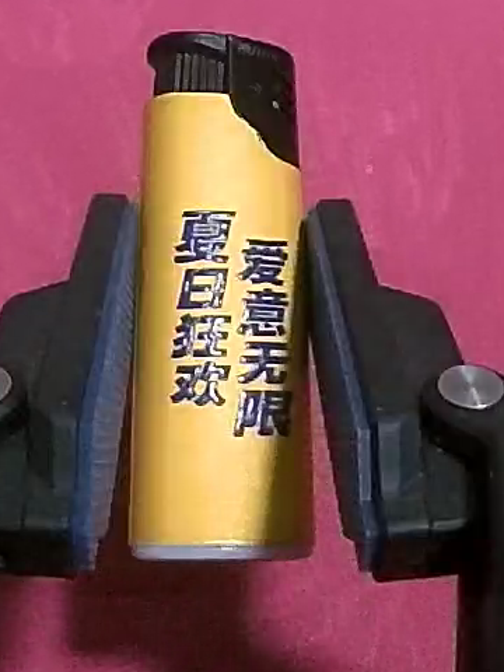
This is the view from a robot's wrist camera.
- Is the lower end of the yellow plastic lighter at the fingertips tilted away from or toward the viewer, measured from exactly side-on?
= Toward the viewer.
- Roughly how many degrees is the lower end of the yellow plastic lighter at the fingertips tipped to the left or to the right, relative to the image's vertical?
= 1° to the right.
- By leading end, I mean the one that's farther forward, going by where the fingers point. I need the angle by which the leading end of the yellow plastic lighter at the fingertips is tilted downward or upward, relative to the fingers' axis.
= 40° upward.
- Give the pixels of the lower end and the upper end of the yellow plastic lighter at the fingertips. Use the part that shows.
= (221, 561) and (213, 31)
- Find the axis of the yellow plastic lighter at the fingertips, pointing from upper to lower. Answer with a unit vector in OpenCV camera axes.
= (0.03, 0.97, -0.25)
